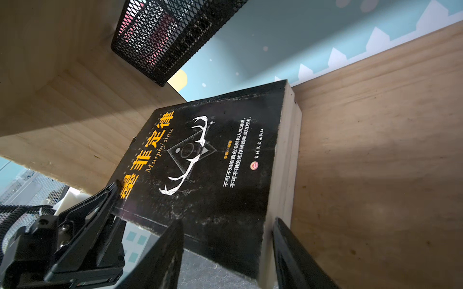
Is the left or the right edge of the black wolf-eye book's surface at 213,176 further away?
Left
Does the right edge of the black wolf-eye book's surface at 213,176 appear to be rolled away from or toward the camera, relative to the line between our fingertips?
Toward
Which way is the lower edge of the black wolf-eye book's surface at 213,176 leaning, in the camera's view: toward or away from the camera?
Toward
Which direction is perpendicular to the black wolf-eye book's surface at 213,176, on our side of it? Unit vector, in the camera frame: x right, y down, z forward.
x=-0.50, y=-0.49, z=-0.72
